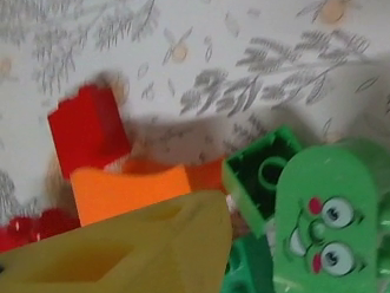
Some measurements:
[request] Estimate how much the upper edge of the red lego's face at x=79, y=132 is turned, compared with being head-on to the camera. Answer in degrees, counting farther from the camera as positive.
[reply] 4
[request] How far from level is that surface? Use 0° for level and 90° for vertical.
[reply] 5°
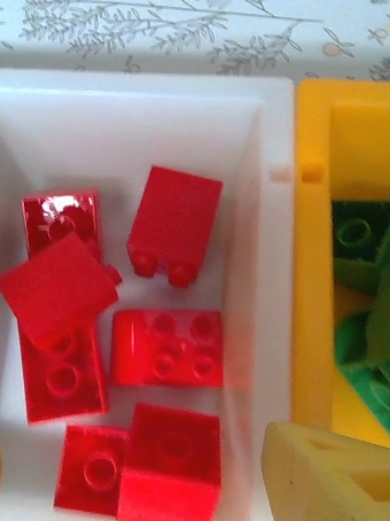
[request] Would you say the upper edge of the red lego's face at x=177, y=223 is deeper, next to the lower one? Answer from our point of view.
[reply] yep
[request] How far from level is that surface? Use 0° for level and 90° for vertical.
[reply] 0°
